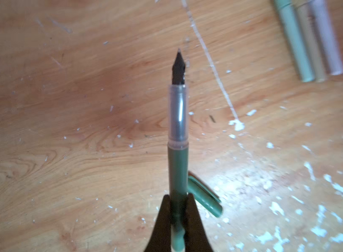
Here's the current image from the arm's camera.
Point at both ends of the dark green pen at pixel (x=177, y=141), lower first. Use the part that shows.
(x=178, y=251) and (x=177, y=49)
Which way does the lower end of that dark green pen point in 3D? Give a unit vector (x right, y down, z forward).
x=0.01, y=0.95, z=0.30
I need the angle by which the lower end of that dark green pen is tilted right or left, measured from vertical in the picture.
0 degrees
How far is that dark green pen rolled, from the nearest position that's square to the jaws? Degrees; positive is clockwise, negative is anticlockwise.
0
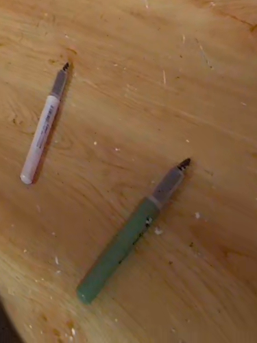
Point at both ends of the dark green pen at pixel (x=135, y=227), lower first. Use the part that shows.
(x=79, y=298) and (x=189, y=158)
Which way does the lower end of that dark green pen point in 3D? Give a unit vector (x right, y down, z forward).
x=-0.64, y=0.72, z=-0.27
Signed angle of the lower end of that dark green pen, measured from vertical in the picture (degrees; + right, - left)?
-38
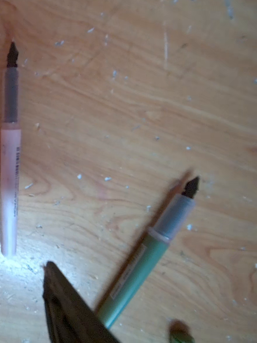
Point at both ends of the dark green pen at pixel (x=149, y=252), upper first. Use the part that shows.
(x=199, y=177) and (x=102, y=323)
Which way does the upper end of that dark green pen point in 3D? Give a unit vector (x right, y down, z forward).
x=0.46, y=-0.89, z=0.03
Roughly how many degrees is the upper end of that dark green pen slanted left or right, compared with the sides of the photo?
34 degrees right
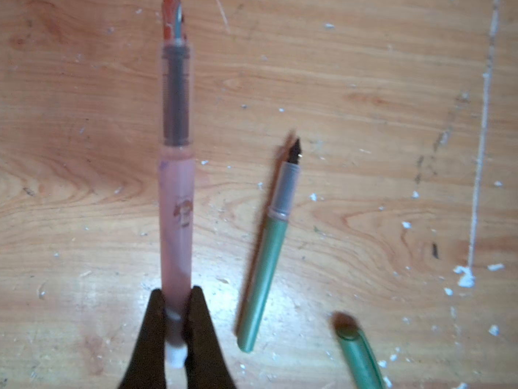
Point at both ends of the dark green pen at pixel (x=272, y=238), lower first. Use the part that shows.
(x=244, y=351) and (x=298, y=138)
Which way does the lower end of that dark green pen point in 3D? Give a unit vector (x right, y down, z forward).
x=-0.26, y=0.96, z=0.14
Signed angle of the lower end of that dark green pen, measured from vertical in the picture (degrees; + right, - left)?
-14
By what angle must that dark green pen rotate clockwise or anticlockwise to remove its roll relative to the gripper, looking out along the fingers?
turn it 13 degrees anticlockwise
